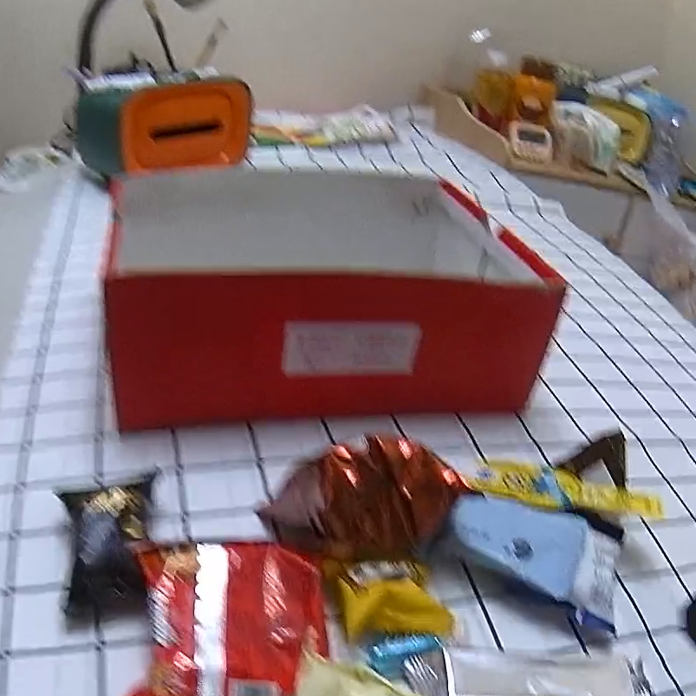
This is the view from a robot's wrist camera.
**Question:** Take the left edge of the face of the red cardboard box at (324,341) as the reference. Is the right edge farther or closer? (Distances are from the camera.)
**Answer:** farther

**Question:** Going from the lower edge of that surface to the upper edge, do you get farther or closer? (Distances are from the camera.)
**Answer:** closer

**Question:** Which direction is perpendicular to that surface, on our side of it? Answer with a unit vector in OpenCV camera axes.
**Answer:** x=0.23, y=0.58, z=-0.78

